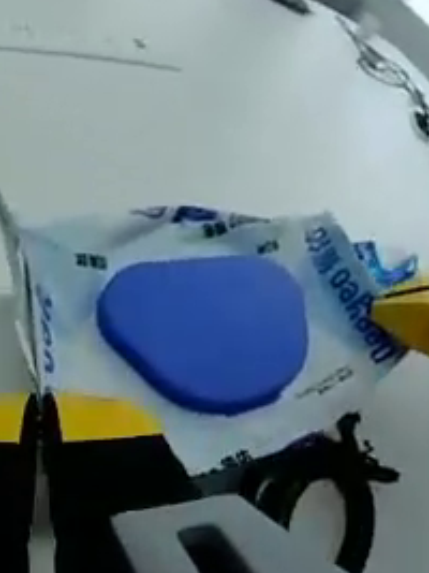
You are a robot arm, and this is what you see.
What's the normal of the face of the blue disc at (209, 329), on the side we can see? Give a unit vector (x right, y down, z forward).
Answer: x=0.50, y=-0.52, z=-0.70
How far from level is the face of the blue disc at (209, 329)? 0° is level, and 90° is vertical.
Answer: 3 degrees
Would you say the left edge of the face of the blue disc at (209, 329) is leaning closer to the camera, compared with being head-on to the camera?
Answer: yes
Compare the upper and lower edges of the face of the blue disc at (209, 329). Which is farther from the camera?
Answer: upper
